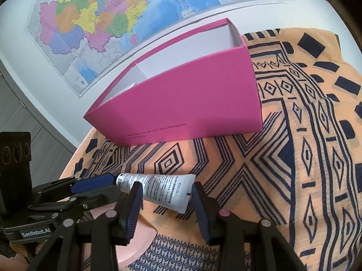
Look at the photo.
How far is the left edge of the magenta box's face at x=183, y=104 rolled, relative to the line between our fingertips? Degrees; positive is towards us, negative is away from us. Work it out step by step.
Normal (right, down, forward): x=-0.24, y=0.78, z=-0.58
Line between the fingertips: x=0.99, y=0.01, z=0.10
Result: -17
